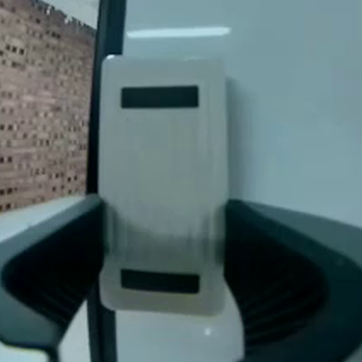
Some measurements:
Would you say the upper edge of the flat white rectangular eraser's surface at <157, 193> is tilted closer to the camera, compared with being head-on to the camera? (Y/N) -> Y
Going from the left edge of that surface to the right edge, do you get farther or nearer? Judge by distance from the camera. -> nearer
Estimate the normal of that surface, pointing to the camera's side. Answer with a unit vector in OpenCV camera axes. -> (-0.08, 0.28, -0.96)
